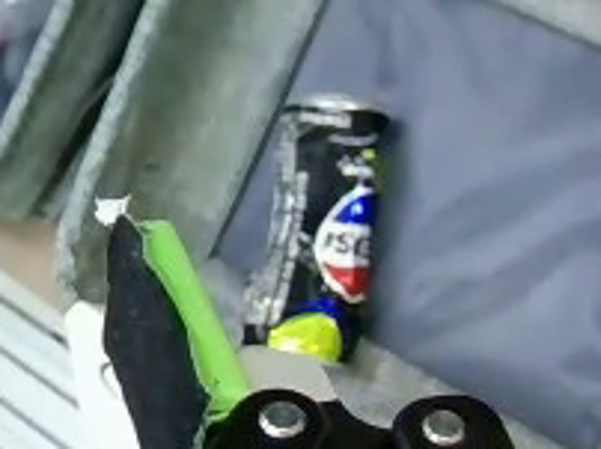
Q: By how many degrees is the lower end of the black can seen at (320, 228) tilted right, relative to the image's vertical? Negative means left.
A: -8
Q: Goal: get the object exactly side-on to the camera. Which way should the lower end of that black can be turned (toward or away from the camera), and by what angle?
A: Turn it 6° away from the camera
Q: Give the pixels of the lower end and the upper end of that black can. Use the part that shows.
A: (299, 357) and (335, 98)
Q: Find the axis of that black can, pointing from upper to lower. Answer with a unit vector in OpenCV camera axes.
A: (-0.13, 0.99, -0.10)
